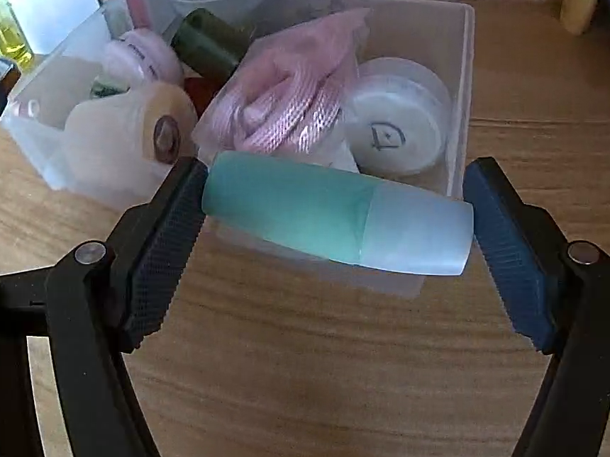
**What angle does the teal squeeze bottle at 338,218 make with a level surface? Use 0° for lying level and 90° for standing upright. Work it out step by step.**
Ends: right 473,243; left 205,181
Axis, left to right (right, down, forward): x=0.95, y=0.25, z=-0.16
Up: x=-0.13, y=-0.49, z=-0.86
Result: 6°

